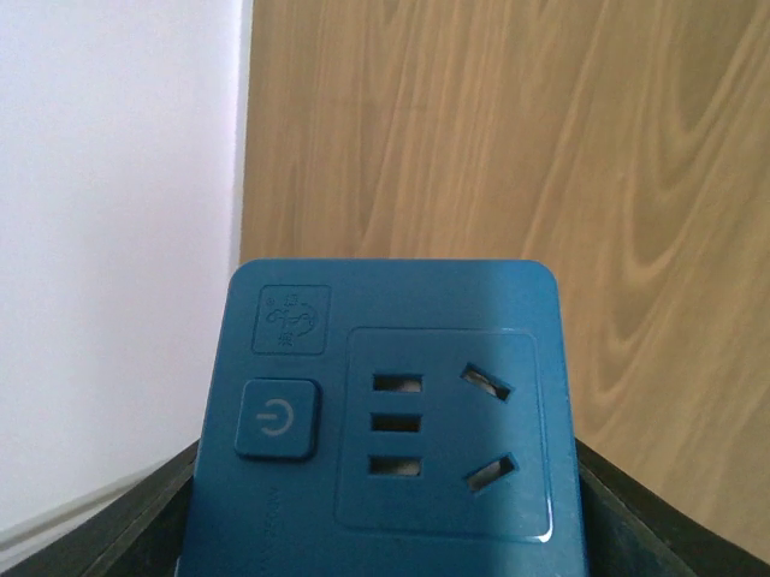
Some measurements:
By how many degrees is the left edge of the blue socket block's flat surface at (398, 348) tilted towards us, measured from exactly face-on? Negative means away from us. -3
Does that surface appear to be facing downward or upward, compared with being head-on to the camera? Up.
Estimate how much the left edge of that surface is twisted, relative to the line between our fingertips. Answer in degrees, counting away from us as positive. 4
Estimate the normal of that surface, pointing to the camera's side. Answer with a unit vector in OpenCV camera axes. x=-0.07, y=-0.38, z=-0.92
